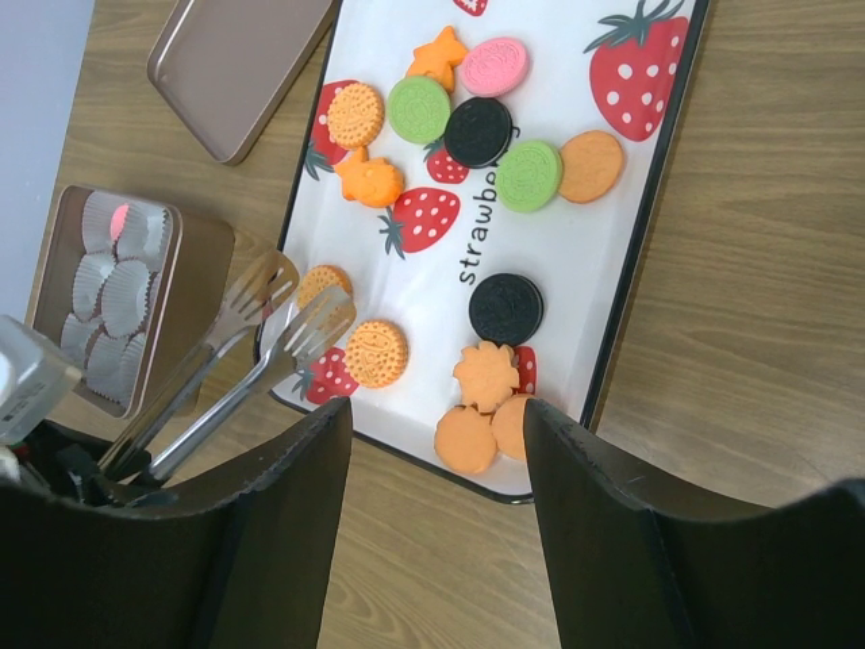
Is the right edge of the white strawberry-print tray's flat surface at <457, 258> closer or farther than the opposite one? closer
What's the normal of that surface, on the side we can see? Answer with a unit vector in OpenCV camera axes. (-0.48, -0.06, -0.88)
